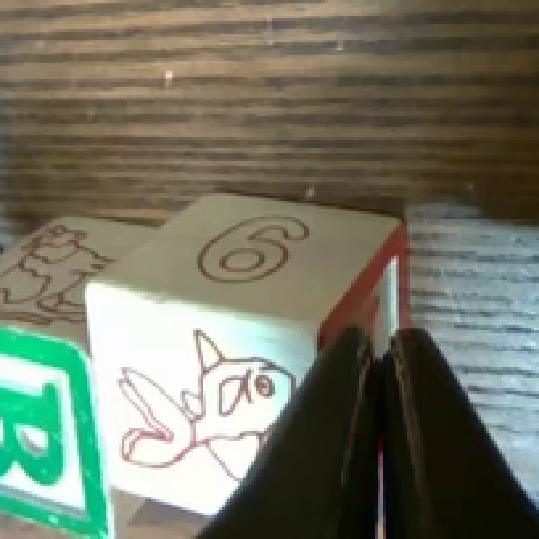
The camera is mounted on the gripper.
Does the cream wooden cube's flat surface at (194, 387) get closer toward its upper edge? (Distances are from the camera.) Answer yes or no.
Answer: Yes.
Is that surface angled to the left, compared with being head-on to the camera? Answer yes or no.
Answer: Yes.
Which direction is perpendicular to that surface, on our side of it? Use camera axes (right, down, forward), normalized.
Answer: x=-0.43, y=0.44, z=-0.79
